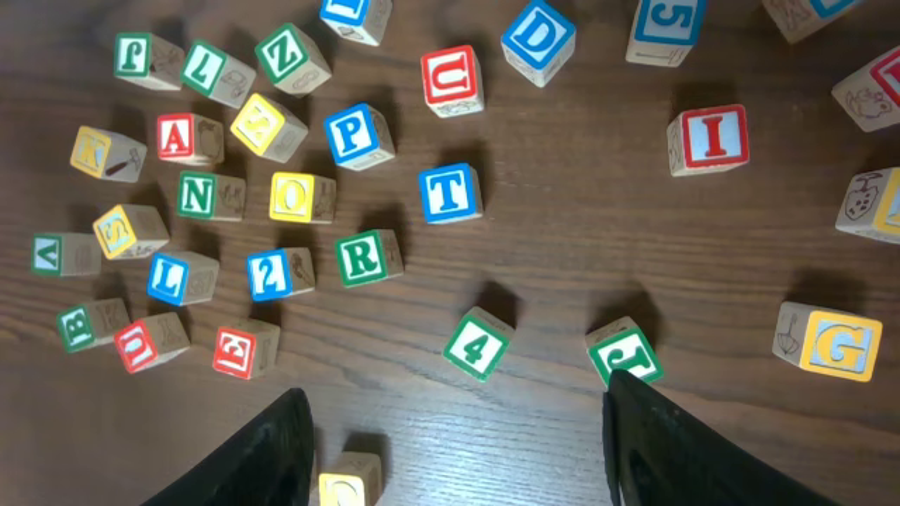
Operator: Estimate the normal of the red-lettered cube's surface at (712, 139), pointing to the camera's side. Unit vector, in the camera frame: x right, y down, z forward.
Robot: x=-0.23, y=0.04, z=-0.97
